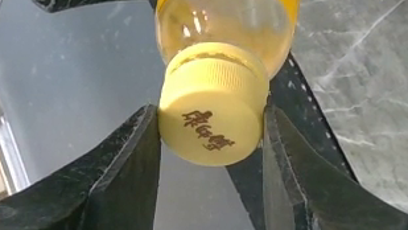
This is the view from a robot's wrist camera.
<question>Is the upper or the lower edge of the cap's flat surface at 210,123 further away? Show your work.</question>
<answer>Normal (right, down, forward): [-0.07, 0.57, -0.82]
Result: lower</answer>
